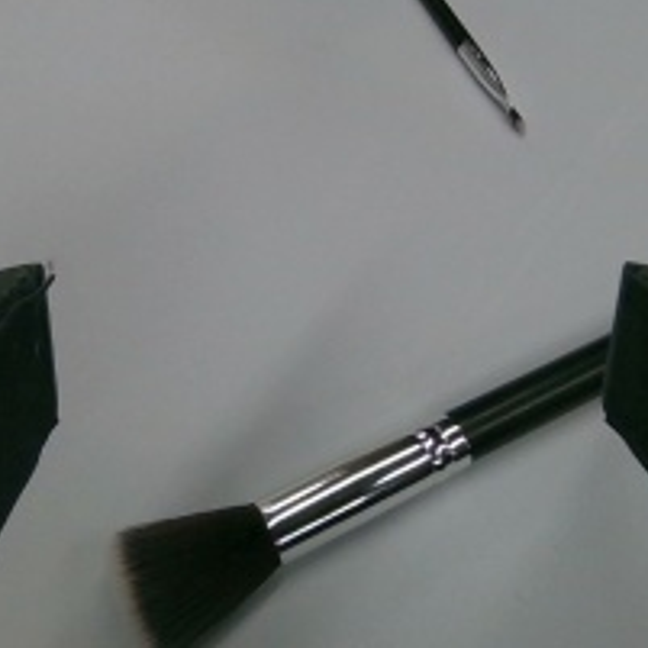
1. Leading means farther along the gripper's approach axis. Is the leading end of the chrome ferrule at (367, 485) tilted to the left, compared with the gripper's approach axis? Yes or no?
no
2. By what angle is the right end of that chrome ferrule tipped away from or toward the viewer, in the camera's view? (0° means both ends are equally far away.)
away by 15 degrees
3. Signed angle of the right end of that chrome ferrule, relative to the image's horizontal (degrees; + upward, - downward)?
26
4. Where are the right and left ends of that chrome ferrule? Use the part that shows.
(465, 437) and (269, 533)
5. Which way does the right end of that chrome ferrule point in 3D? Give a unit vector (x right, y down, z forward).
[0.88, -0.37, 0.29]
